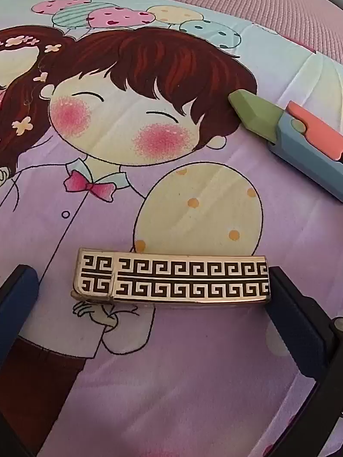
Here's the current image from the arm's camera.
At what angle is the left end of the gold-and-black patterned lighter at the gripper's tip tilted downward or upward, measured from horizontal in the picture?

2 deg up

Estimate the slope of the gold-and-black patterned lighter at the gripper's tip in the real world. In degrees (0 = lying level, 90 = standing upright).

1 deg

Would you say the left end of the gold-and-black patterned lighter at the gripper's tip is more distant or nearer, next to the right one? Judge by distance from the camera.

nearer

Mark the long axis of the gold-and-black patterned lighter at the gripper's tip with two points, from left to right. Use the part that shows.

column 73, row 274 and column 270, row 279

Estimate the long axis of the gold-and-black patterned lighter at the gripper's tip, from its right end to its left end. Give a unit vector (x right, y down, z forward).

(-0.99, -0.05, -0.13)

